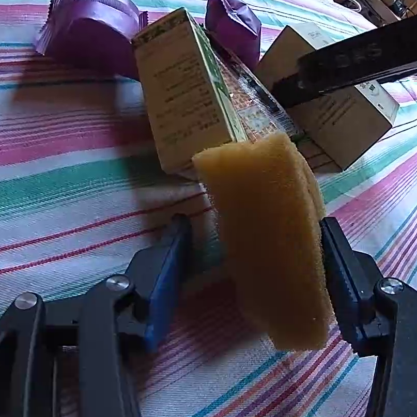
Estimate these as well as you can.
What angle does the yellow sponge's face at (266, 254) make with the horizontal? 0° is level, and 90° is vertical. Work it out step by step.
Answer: Normal (right, down, forward): (-0.36, 0.22, -0.91)
Up: (0.43, -0.43, -0.80)
Result: 62 deg
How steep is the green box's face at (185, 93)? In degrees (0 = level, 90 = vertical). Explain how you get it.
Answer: Normal (right, down, forward): (-0.33, -0.02, -0.94)
Up: (0.43, -0.43, -0.80)
Result: 52 deg
